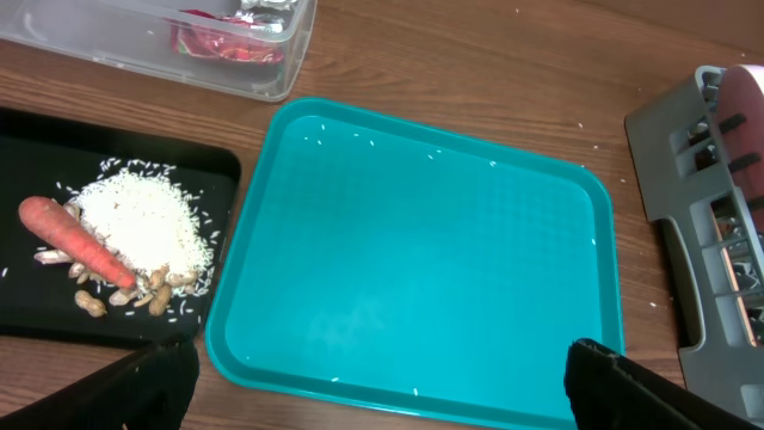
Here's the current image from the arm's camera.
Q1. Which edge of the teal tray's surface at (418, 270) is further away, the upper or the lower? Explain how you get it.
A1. Normal (right, down, forward): (0.20, -0.36, -0.91)
Result: the upper edge

